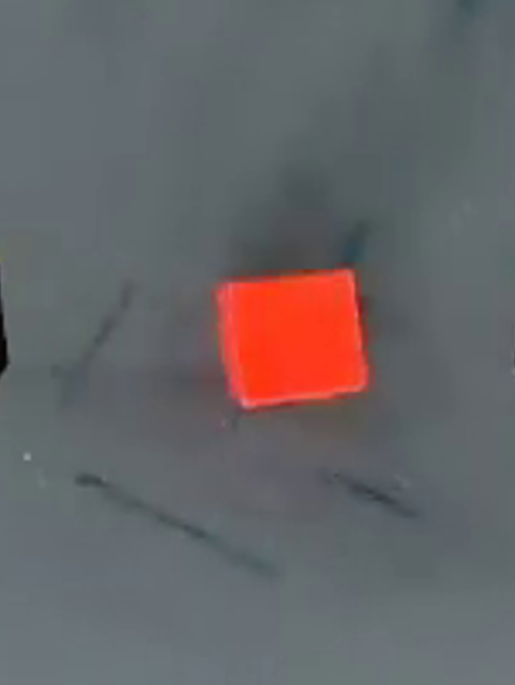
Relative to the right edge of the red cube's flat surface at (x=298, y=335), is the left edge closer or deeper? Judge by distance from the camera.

Closer

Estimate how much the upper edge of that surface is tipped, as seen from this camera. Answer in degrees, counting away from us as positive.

-3

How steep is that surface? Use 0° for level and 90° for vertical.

1°

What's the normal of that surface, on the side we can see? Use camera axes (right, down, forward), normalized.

x=0.12, y=0.06, z=-0.99

